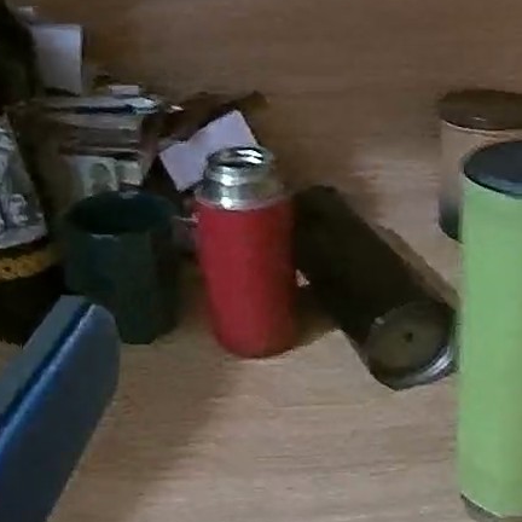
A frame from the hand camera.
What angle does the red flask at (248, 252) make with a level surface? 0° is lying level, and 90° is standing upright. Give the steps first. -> Ends: upper (242, 147); lower (256, 357)
Axis, lower to upper (right, down, forward): [-0.05, -0.92, -0.40]
Up: [-0.06, -0.89, -0.45]
Result: 86°
